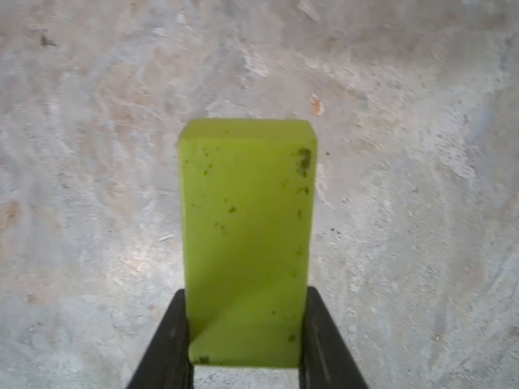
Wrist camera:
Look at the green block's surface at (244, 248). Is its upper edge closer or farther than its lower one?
Closer
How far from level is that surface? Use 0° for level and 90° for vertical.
11°
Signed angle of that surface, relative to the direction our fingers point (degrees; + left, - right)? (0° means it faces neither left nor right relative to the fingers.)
3
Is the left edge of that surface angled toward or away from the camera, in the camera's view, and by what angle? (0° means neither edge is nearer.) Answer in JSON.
{"direction": "away", "degrees": 4}
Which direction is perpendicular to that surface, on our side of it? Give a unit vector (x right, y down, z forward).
(-0.01, 0.47, -0.88)
